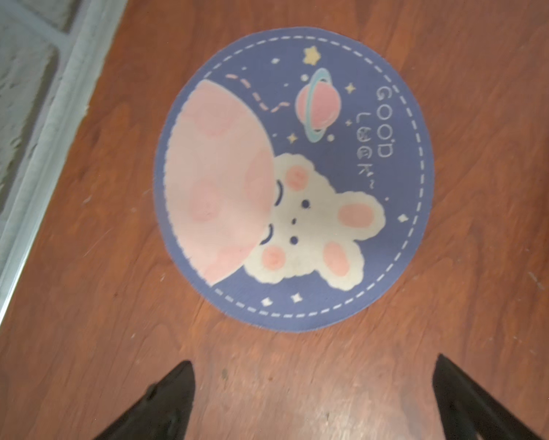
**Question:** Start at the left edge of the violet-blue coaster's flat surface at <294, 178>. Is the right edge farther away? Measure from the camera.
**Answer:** No.

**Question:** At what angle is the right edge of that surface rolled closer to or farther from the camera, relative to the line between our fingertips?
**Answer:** 5° closer to the camera.

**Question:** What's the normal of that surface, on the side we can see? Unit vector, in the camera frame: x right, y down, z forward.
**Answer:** (-0.25, -0.03, -0.97)

